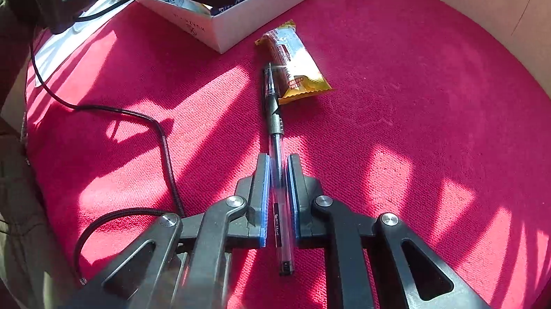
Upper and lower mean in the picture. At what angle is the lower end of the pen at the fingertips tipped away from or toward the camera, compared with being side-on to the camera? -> 30 degrees toward the camera
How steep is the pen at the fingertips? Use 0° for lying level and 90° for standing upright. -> 5 degrees
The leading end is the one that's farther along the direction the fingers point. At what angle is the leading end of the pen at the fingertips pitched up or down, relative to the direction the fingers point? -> 36 degrees up
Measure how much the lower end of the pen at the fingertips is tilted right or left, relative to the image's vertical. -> 5 degrees right
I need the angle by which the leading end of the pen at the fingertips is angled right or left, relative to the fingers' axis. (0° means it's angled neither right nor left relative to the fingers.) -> 5 degrees left
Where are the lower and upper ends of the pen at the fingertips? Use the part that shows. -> (x=287, y=275) and (x=269, y=63)
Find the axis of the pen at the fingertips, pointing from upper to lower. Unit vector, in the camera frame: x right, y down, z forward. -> (0.07, 0.89, -0.46)
